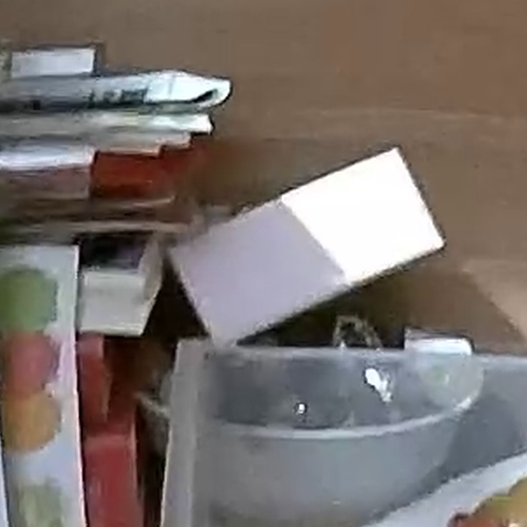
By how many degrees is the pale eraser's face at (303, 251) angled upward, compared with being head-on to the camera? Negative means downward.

3

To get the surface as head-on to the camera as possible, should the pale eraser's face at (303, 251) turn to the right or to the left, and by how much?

turn it left by 3°

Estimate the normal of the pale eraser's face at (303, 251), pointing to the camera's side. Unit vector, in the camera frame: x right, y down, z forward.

x=0.02, y=-0.04, z=-1.00

